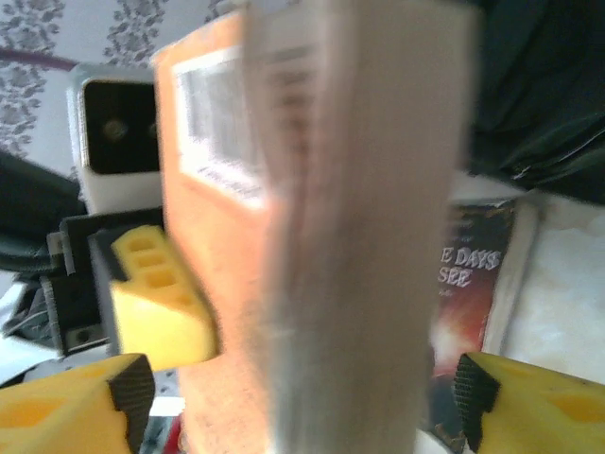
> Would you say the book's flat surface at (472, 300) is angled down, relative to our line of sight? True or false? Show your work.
Normal (right, down, forward): (-0.87, -0.25, -0.42)
Result: false
